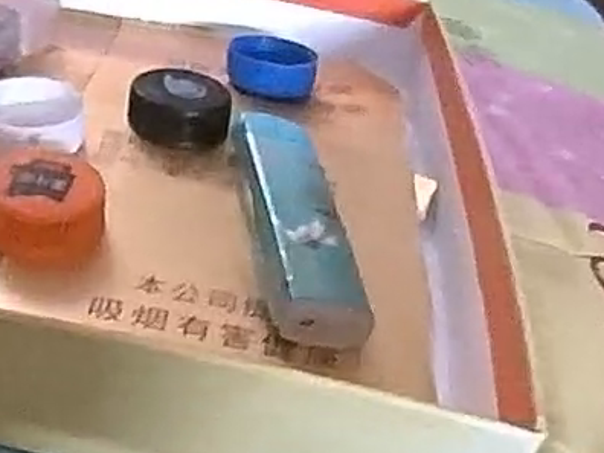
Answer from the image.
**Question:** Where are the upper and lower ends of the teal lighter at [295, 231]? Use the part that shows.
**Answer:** [256, 109] and [330, 355]

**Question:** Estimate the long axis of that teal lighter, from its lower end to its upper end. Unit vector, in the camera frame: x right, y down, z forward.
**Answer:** x=-0.18, y=-0.62, z=0.76

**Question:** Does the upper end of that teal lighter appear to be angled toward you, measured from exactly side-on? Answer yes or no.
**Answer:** No

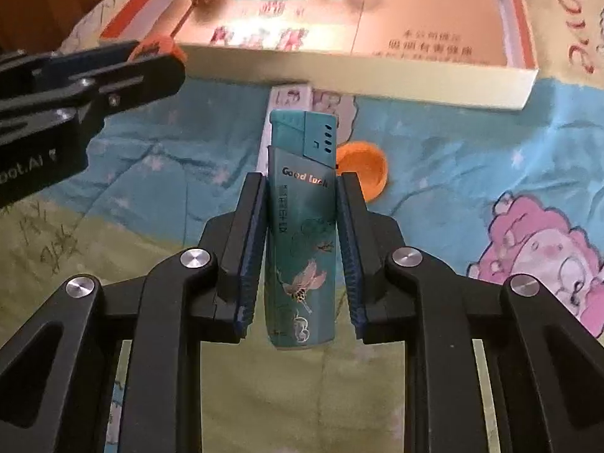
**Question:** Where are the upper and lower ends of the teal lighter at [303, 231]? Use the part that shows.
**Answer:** [306, 111] and [299, 349]

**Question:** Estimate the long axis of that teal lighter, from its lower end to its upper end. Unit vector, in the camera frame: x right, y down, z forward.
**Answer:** x=0.03, y=-1.00, z=0.02

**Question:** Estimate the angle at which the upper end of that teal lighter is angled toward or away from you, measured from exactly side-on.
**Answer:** 1 degree away

